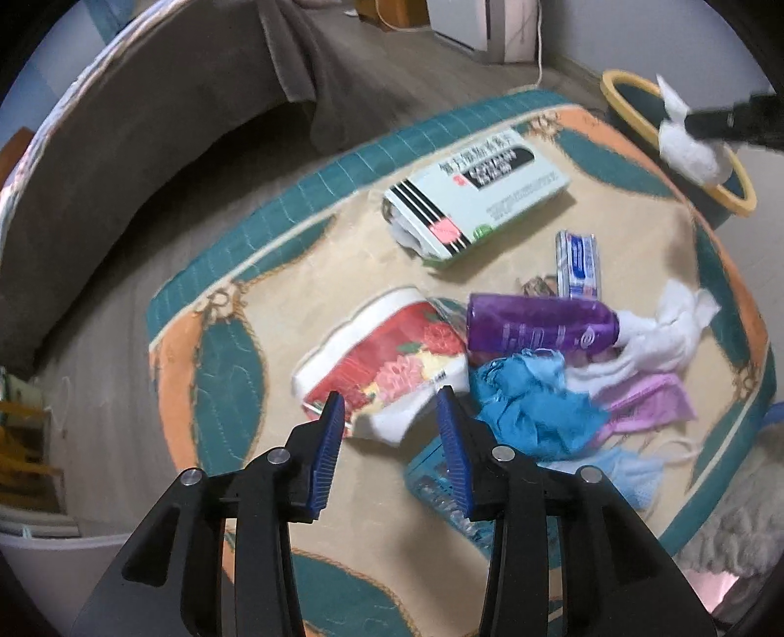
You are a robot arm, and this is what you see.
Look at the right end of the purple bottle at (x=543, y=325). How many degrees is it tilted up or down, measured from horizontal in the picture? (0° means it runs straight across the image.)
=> down by 2°
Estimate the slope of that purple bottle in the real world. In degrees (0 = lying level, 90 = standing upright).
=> 1°
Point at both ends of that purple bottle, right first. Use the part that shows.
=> (x=618, y=328) and (x=466, y=322)
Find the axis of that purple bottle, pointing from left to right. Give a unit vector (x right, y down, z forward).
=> [0.98, 0.03, -0.17]
